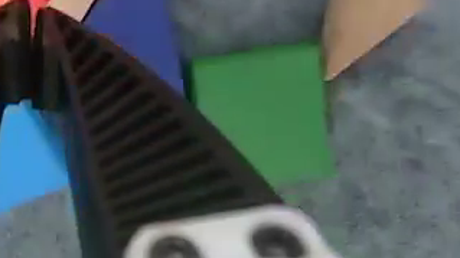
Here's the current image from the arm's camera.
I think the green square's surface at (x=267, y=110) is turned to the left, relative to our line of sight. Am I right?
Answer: no
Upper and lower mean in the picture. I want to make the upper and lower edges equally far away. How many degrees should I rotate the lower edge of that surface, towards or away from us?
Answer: turn it towards us by 21°
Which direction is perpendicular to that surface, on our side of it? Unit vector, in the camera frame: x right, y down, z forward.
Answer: [0.32, 0.36, -0.88]
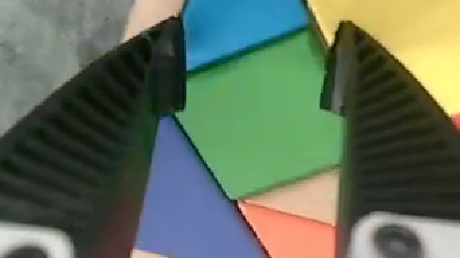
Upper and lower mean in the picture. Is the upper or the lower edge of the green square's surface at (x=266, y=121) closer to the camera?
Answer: the upper edge
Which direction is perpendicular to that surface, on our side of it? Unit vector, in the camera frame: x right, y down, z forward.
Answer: [-0.03, 0.66, -0.75]
